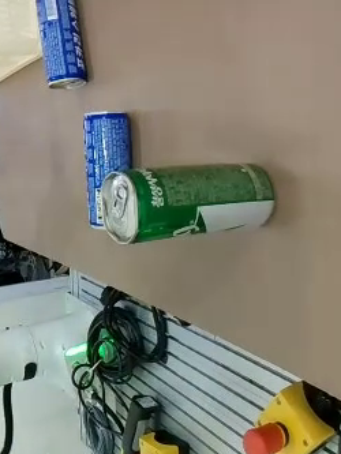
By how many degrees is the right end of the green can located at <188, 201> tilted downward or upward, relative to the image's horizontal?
6 degrees up
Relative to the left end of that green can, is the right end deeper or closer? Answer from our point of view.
deeper
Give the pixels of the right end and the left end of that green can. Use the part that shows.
<273, 194> and <103, 211>
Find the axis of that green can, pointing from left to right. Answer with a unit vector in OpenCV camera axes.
(0.85, -0.12, 0.51)
